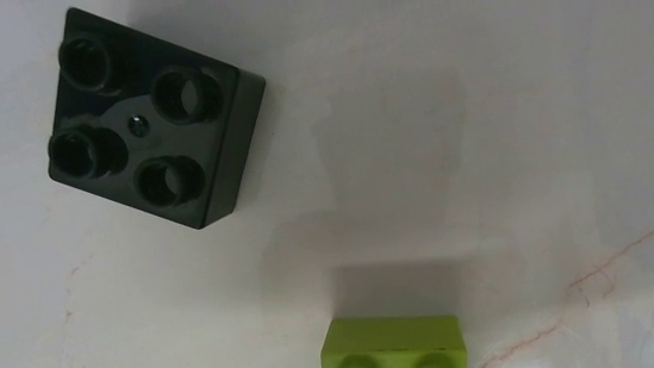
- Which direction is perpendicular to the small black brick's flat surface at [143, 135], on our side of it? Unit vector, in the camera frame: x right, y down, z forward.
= (-0.07, 0.10, -0.99)
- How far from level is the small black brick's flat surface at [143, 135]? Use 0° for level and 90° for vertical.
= 4°
